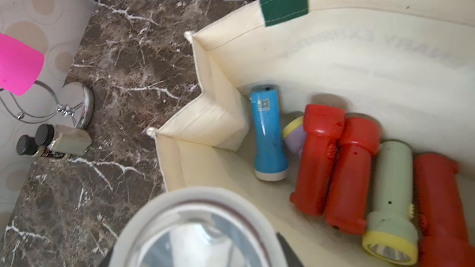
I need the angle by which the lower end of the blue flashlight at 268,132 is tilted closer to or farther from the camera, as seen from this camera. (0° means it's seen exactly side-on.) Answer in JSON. {"direction": "farther", "degrees": 13}
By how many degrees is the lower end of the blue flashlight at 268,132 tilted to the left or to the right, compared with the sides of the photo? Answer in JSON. {"direction": "right", "degrees": 5}
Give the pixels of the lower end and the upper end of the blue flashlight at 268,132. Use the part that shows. 273,181 and 264,86
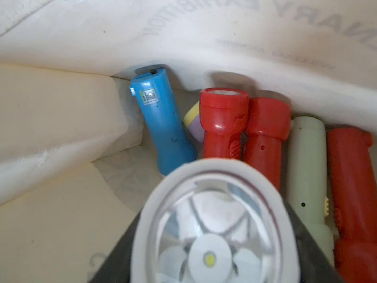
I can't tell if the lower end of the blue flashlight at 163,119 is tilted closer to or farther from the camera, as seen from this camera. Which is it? Farther
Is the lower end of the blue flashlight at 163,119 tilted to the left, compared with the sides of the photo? No
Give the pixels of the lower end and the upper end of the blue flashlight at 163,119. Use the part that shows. 180,168 and 146,71
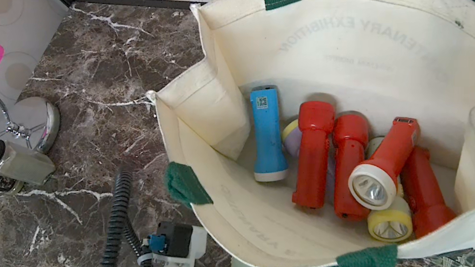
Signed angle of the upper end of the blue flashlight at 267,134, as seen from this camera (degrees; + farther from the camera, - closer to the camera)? 0
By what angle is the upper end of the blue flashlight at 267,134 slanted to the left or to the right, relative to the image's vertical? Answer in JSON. {"direction": "left", "degrees": 7}
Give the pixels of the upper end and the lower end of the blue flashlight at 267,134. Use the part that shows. 262,86 and 273,181
